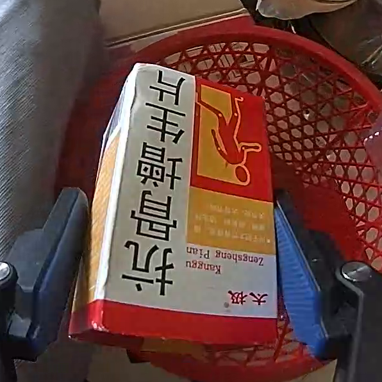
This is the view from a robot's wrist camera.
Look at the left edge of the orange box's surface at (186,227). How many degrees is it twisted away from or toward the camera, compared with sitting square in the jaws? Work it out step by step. Normal (right, down, forward): x=0.37, y=-0.36, z=-0.86
Line between the fingertips: x=1.00, y=0.00, z=0.07
Result: 18 degrees toward the camera
